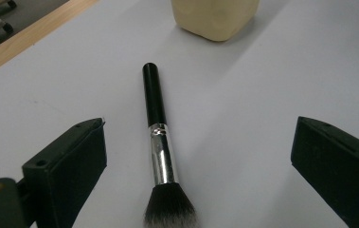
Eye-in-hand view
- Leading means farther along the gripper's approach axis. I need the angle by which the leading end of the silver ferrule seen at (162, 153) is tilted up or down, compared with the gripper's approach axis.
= up by 37 degrees
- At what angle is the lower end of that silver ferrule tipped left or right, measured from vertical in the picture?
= right by 6 degrees
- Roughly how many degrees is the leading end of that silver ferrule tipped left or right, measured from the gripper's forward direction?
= left by 10 degrees
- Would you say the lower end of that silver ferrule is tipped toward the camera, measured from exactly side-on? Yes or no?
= yes
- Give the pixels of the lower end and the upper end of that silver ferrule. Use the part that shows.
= (165, 183) and (159, 124)
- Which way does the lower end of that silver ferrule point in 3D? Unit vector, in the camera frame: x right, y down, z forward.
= x=0.15, y=0.80, z=-0.57
